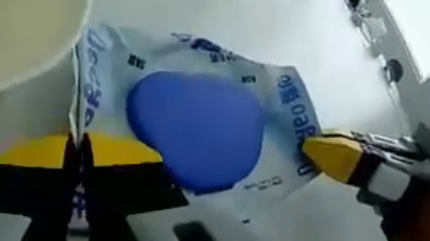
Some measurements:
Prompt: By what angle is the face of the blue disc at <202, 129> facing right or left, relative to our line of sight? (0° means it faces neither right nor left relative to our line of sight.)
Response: 44 deg right.

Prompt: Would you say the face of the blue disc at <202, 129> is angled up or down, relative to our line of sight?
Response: Up.

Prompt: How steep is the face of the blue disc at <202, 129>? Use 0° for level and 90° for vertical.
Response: 5 deg.

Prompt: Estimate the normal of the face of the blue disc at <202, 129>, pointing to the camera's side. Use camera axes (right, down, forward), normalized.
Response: (0.67, -0.37, -0.64)

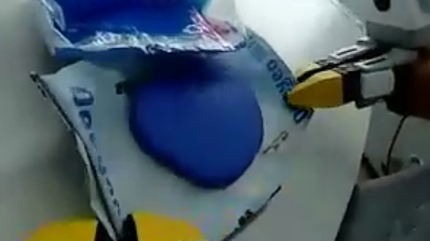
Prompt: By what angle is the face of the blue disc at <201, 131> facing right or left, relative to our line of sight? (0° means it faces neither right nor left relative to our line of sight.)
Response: 39 deg right.

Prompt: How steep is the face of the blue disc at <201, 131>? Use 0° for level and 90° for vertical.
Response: 11 deg.

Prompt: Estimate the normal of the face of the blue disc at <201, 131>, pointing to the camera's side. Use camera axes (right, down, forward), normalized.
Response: (0.62, -0.40, -0.68)

